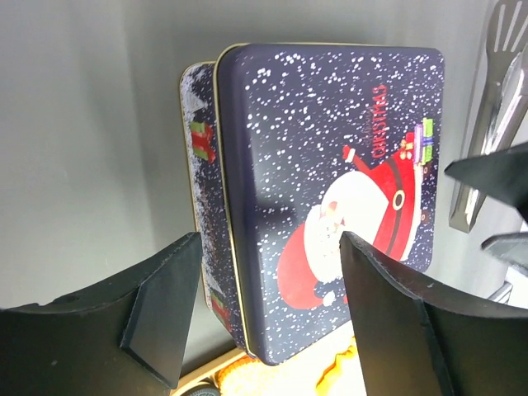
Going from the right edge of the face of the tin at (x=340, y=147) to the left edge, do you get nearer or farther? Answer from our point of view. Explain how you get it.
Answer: Normal (right, down, forward): (0.57, 0.18, -0.80)
Result: nearer
